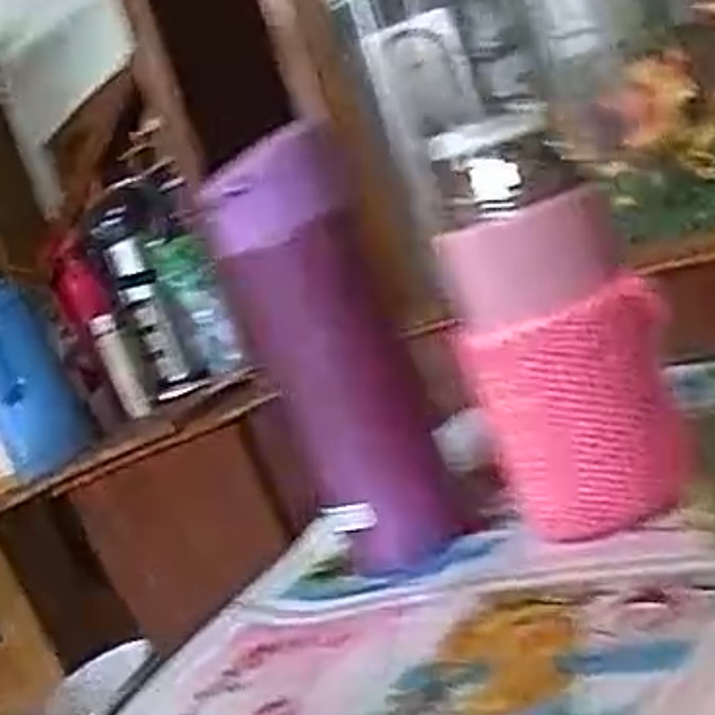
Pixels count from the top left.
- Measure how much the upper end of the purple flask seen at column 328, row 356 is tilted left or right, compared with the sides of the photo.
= 25° left
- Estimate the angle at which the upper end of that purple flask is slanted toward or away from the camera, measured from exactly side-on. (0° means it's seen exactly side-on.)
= 5° toward
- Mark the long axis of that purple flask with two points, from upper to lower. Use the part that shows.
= column 237, row 150 and column 426, row 563
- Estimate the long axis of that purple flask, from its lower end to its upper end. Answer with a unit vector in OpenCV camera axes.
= [-0.43, -0.90, -0.10]
